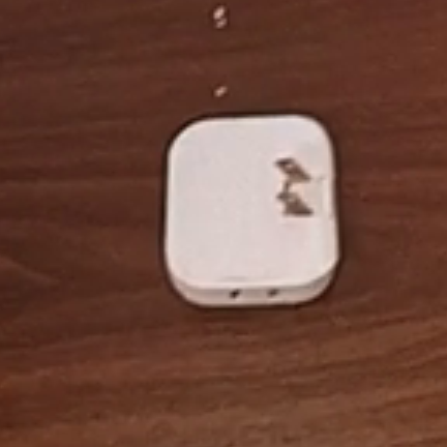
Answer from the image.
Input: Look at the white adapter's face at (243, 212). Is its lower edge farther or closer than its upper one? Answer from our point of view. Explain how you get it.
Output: Normal (right, down, forward): x=-0.05, y=-0.42, z=-0.91
Result: closer
